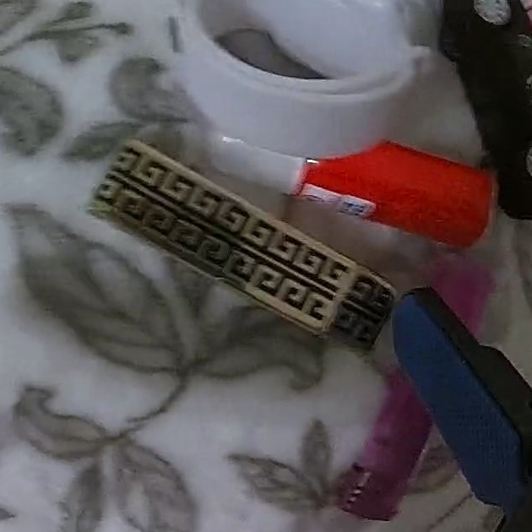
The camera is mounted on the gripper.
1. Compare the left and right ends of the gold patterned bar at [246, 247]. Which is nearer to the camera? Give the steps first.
Ends: right [385, 322]; left [107, 168]
Axis, left to right (right, down, forward): [0.86, 0.48, 0.20]
Result: The left end.
